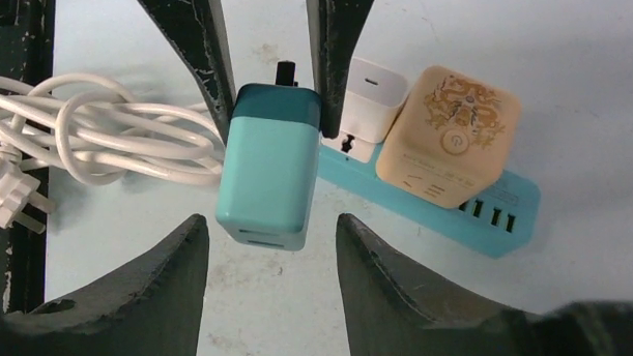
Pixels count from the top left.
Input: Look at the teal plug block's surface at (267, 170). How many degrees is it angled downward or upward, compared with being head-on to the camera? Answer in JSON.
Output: {"direction": "up", "degrees": 14}
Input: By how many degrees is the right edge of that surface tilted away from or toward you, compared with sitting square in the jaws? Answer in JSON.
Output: {"direction": "toward", "degrees": 1}
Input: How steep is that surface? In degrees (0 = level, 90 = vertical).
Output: 12 deg
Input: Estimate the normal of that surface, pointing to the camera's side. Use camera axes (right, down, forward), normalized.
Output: x=0.06, y=-0.23, z=-0.97
